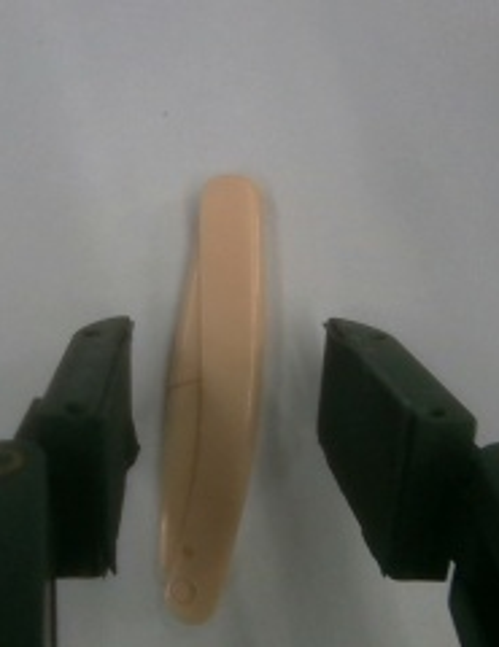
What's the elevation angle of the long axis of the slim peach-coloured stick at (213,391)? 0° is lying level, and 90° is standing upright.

0 deg

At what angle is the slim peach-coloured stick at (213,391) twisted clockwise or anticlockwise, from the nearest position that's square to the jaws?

7 deg clockwise

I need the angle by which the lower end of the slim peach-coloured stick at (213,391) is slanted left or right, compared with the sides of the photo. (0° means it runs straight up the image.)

6 deg left

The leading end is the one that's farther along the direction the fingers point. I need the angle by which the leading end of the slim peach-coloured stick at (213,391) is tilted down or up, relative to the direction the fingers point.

68 deg up

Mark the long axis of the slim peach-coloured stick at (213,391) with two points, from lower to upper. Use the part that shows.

(188,624) and (236,175)

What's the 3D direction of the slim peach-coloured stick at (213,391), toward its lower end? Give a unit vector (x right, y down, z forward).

(-0.10, 0.99, -0.09)

